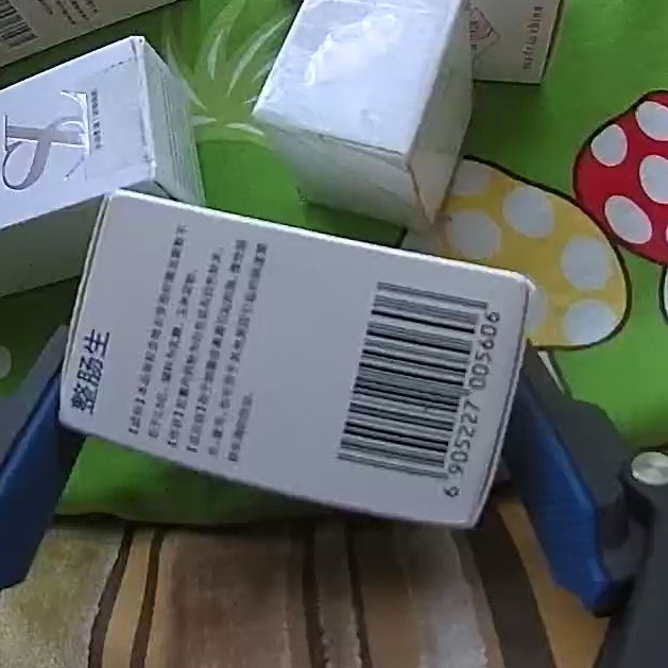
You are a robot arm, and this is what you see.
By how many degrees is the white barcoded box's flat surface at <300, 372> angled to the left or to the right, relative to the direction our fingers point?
Left by 10 degrees.

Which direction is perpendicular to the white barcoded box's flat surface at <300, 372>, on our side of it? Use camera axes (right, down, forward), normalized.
x=-0.08, y=-0.08, z=-0.99

